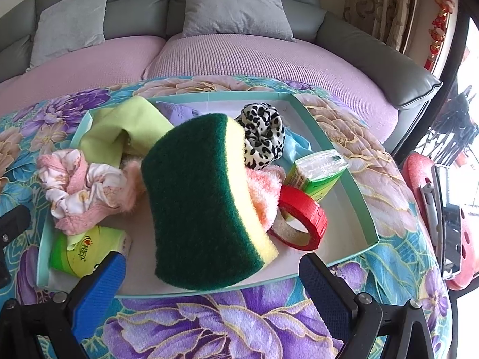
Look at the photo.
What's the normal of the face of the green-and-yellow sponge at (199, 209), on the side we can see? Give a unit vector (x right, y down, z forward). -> (-0.45, -0.11, -0.89)
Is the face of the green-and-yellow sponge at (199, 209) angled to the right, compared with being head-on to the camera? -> no
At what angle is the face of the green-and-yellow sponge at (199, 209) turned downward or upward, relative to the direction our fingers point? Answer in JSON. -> {"direction": "up", "degrees": 19}
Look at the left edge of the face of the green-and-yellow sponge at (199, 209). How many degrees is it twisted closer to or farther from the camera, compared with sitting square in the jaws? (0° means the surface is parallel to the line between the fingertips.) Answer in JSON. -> {"direction": "farther", "degrees": 35}
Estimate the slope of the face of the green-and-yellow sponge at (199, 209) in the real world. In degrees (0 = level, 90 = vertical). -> 45 degrees
